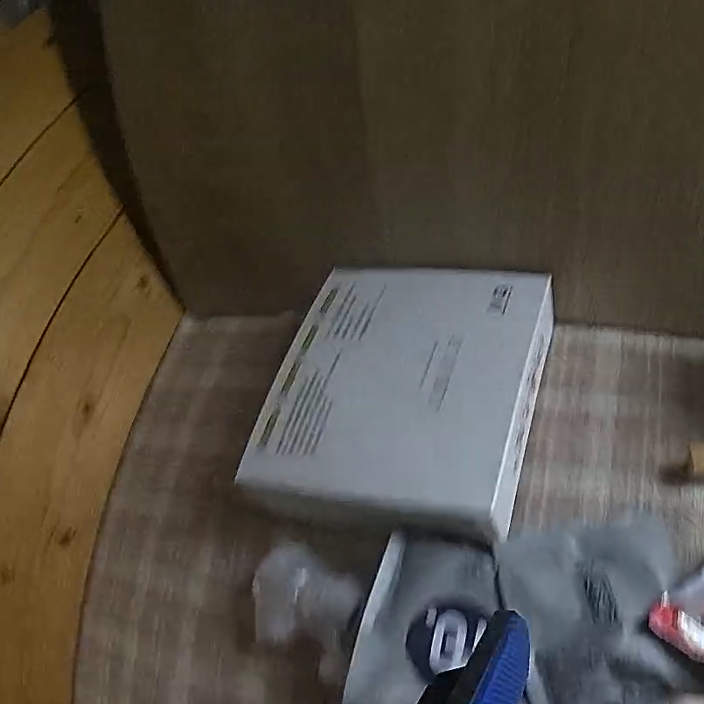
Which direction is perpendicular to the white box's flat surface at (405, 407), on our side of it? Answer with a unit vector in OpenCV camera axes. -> (-0.35, -0.61, -0.70)
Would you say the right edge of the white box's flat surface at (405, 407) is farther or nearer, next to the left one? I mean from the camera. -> nearer
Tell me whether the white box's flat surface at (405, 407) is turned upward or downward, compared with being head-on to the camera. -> up
